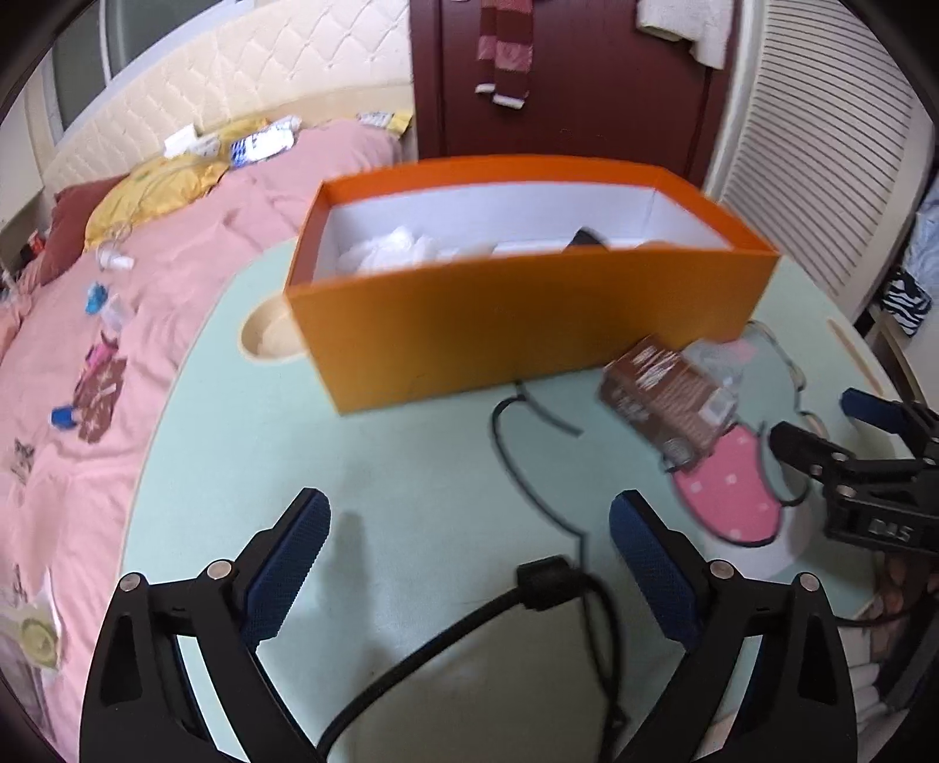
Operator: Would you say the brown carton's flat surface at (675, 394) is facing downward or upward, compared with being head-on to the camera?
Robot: upward
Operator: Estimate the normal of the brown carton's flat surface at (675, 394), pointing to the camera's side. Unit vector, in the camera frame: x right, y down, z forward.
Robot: x=-0.01, y=-0.63, z=-0.78
